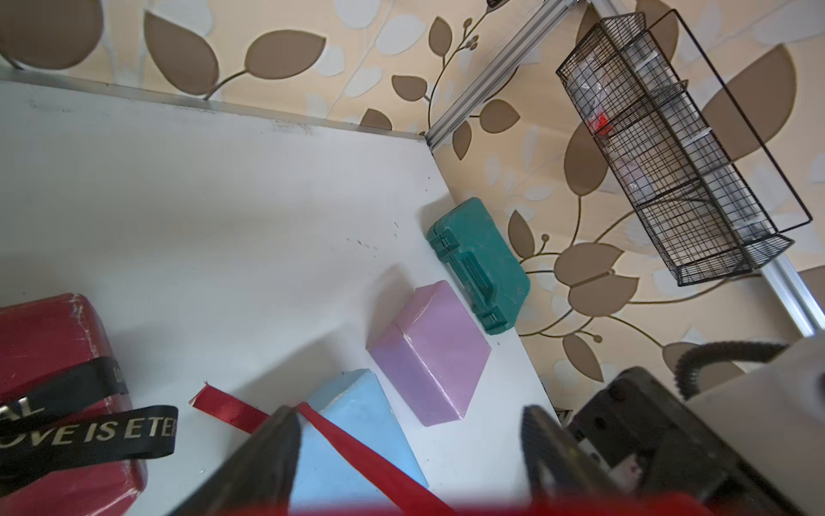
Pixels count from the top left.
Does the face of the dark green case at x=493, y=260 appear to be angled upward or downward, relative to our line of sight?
Upward
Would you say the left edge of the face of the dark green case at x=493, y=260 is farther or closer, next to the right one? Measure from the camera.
Closer
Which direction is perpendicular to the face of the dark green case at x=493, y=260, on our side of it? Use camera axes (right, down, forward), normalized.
[0.63, -0.39, -0.67]
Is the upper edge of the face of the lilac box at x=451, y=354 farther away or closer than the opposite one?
Farther away
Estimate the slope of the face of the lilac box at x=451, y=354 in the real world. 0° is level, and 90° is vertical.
0 deg
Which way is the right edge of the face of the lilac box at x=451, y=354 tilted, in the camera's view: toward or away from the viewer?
Away from the viewer
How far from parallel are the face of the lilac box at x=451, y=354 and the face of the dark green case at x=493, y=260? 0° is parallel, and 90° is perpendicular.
1 deg
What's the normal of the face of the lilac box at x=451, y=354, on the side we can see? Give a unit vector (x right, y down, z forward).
[0.63, -0.40, -0.67]
